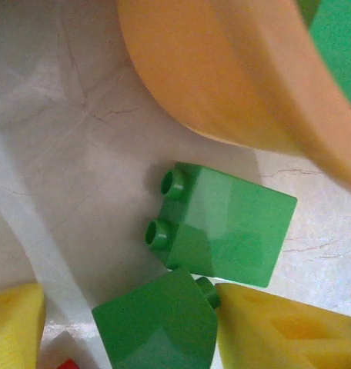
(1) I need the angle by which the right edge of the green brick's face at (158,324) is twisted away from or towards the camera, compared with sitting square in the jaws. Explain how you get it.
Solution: Normal (right, down, forward): x=0.02, y=-0.67, z=-0.74
Line between the fingertips: x=0.99, y=-0.01, z=0.16
Result: towards by 5 degrees
